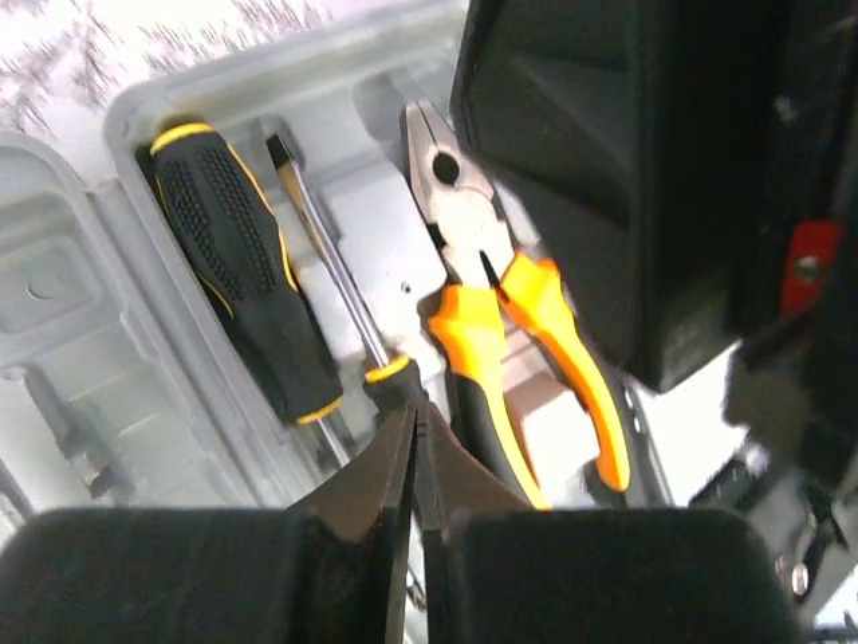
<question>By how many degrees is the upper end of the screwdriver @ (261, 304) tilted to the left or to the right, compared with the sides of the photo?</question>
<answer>to the left by 26 deg</answer>
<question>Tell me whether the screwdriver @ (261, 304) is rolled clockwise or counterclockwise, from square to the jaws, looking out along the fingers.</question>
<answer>counterclockwise</answer>
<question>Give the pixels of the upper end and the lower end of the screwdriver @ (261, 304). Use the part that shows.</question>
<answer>(176, 126) and (338, 464)</answer>
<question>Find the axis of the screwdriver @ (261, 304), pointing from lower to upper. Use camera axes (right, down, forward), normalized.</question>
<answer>[-0.36, -0.90, -0.23]</answer>
